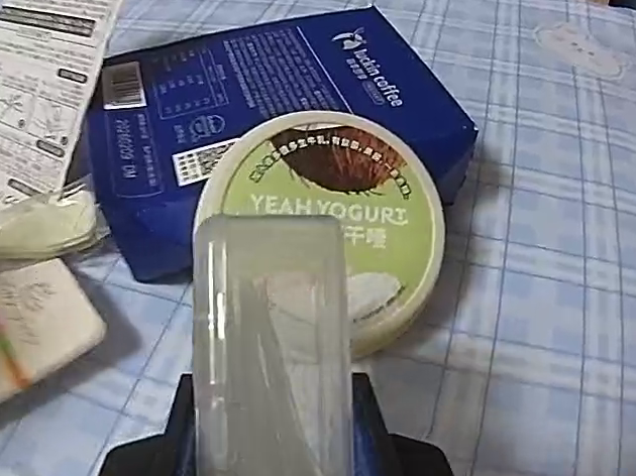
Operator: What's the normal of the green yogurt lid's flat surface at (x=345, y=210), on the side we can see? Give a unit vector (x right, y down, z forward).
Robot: [0.16, -0.19, -0.97]
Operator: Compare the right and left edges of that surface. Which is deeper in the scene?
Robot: Right
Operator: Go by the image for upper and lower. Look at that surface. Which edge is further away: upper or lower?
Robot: Upper
